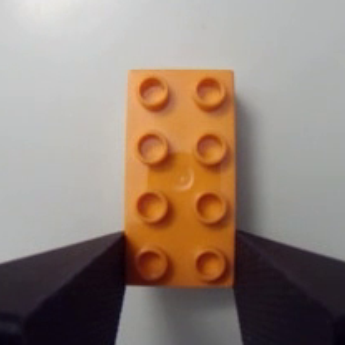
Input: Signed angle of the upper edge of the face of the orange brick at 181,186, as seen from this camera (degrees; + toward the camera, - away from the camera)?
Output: -5
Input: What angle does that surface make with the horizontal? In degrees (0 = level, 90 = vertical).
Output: 9°.
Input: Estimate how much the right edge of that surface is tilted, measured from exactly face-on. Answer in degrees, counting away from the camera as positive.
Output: -2
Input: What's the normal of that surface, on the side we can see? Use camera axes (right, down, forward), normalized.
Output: [-0.06, -0.12, -0.99]
